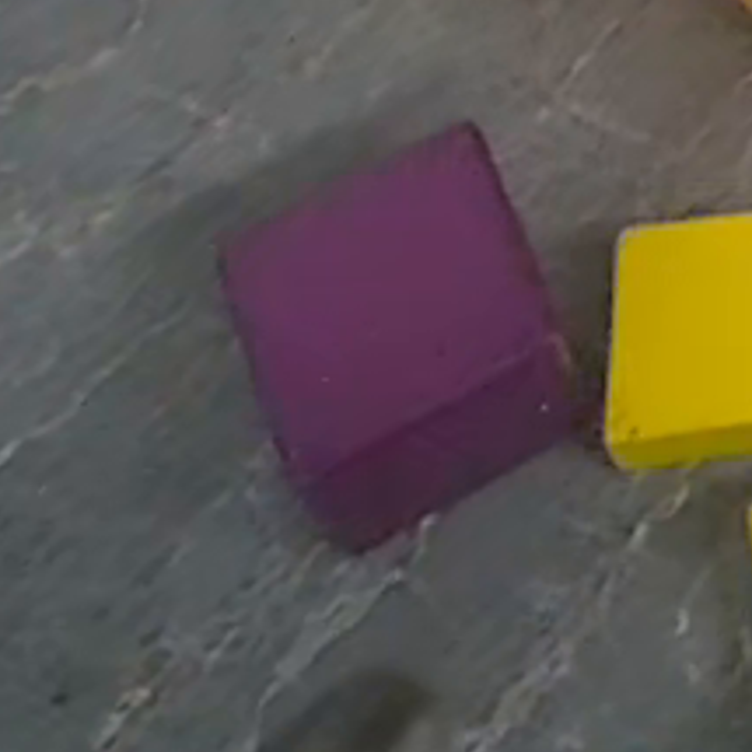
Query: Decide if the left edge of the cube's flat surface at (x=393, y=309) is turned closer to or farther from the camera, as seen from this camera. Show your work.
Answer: Normal (right, down, forward): x=-0.24, y=-0.26, z=-0.93
Result: Farther from the camera
